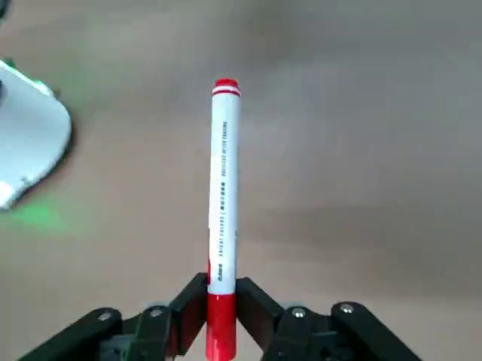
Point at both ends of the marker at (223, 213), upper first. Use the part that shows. (225, 79) and (221, 360)
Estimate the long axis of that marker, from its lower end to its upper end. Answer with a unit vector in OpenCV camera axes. [0.01, -0.99, 0.17]
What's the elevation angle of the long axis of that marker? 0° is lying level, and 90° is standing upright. 12 degrees
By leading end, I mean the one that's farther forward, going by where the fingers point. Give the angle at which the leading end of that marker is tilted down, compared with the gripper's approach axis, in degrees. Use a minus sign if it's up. -74
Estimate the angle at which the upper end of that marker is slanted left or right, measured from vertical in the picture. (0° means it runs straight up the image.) right by 1 degree
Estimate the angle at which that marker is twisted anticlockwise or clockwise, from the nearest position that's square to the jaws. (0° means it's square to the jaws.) clockwise by 1 degree
